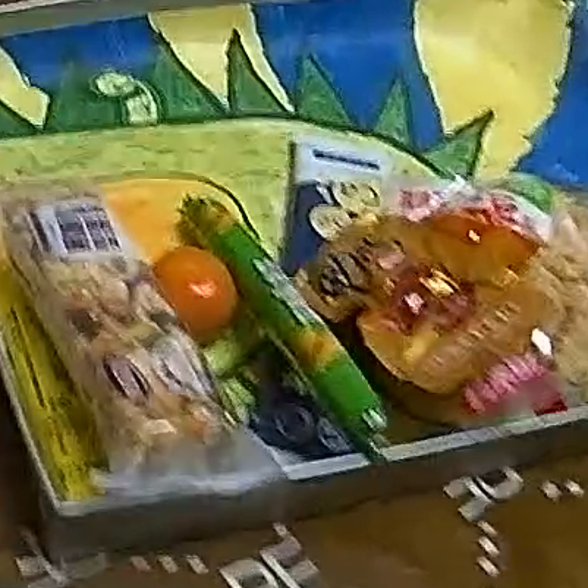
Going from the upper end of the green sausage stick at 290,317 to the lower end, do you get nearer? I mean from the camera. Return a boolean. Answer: true
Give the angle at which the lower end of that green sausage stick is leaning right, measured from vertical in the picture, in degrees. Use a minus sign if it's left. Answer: 38
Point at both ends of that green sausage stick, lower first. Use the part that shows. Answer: 383,444 and 190,195
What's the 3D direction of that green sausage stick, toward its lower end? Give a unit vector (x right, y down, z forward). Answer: [0.47, 0.54, -0.70]
